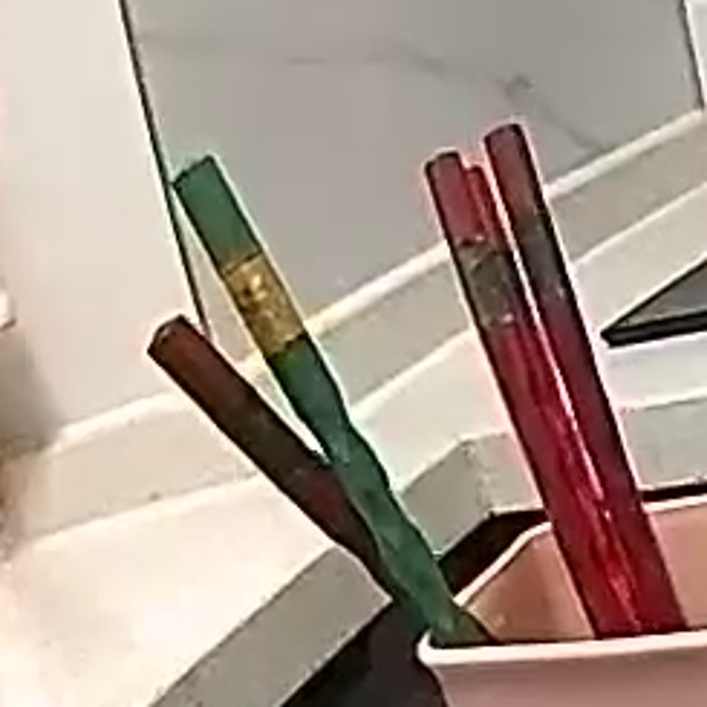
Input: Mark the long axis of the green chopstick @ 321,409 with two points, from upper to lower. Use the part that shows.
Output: 188,162 and 465,654
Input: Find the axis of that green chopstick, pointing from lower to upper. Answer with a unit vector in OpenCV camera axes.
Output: x=-0.52, y=-0.85, z=-0.03
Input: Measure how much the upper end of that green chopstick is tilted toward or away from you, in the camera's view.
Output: 3 deg toward
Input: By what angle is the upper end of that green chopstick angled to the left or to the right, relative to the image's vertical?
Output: 29 deg left
